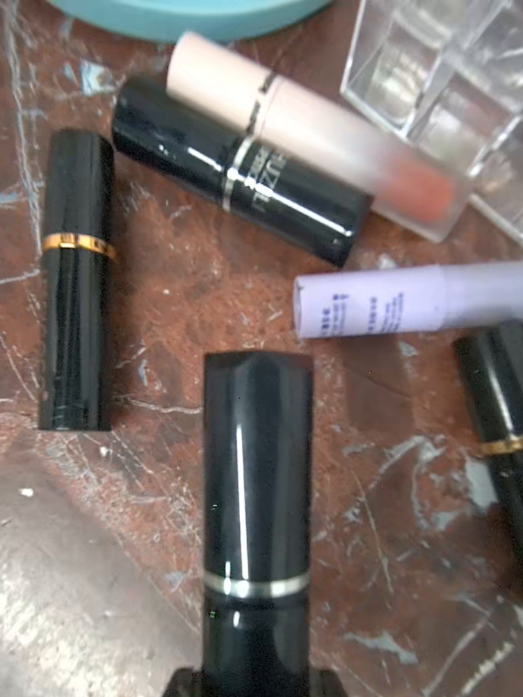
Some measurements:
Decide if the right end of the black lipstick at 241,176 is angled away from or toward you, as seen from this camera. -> Toward.
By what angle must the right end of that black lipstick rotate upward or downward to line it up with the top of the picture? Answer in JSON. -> {"turn": "up", "degrees": 28}
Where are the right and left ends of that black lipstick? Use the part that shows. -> 356,237 and 113,109
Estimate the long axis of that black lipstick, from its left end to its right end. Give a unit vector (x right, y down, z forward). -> (0.89, 0.45, -0.10)
